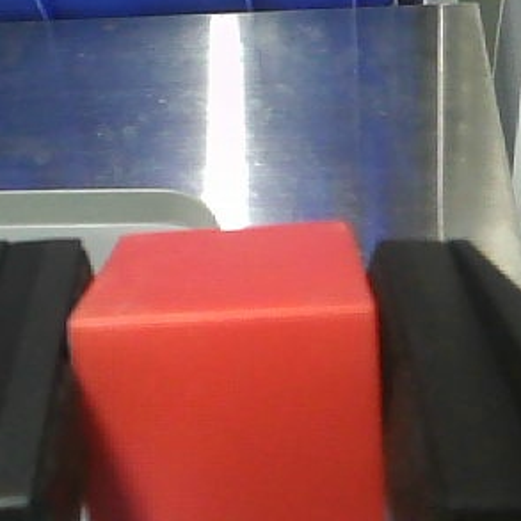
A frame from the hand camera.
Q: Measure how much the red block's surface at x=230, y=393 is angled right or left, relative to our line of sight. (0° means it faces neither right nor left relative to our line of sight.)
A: 1 degree right
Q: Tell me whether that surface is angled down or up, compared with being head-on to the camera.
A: down
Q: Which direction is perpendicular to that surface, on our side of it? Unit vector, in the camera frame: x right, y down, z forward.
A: (0.05, 0.46, -0.89)
